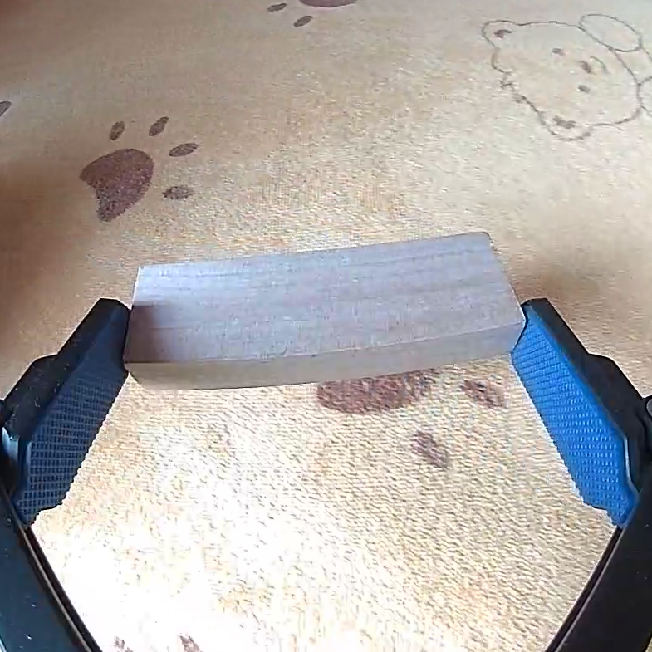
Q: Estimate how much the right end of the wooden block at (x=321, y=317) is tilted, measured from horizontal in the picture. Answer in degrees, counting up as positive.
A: 5
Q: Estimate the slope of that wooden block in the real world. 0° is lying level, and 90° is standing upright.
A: 4 degrees
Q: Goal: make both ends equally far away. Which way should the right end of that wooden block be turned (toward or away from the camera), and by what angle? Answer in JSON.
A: {"turn": "away", "degrees": 2}
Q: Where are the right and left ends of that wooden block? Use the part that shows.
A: (x=520, y=293) and (x=122, y=325)
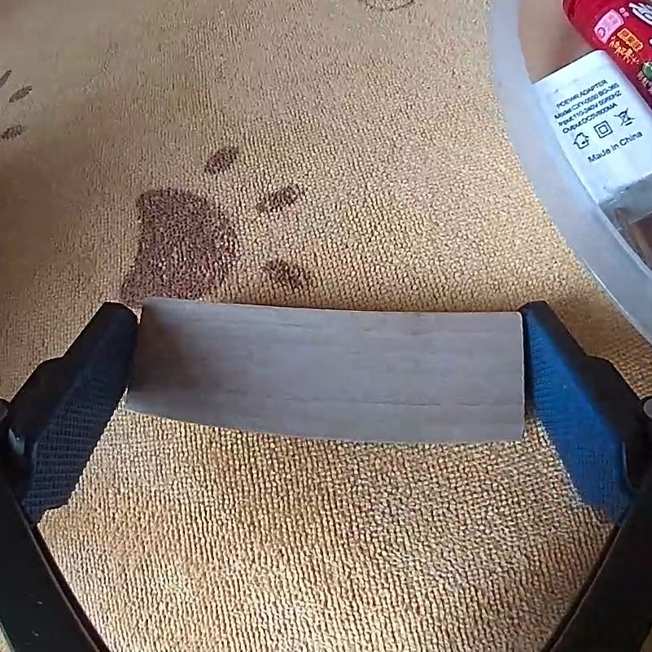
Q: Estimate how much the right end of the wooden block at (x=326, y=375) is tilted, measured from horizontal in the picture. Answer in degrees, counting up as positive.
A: -3
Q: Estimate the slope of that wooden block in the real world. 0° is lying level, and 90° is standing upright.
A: 4 degrees
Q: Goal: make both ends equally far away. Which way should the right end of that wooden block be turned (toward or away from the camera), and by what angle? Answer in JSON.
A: {"turn": "away", "degrees": 6}
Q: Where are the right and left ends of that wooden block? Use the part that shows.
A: (x=524, y=375) and (x=129, y=354)
